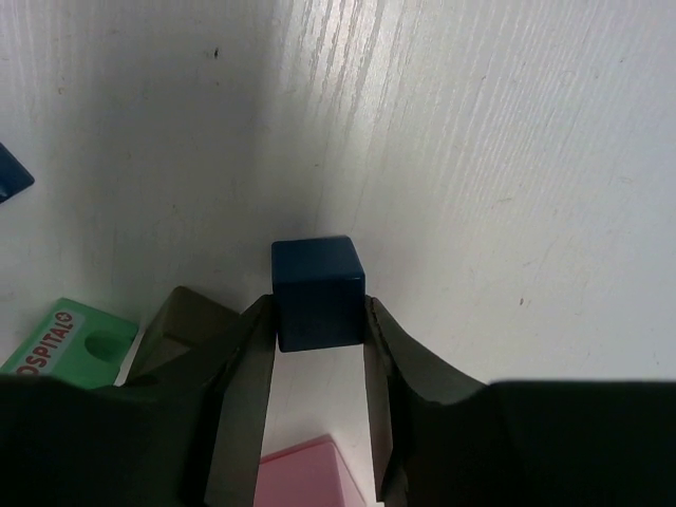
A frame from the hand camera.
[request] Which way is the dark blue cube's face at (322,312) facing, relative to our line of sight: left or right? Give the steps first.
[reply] Normal (right, down, forward): (0.17, 0.42, -0.89)
Result: Right
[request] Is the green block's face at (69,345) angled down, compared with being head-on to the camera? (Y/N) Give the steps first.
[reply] Normal (right, down, forward): (0.54, -0.79, -0.30)
Result: N
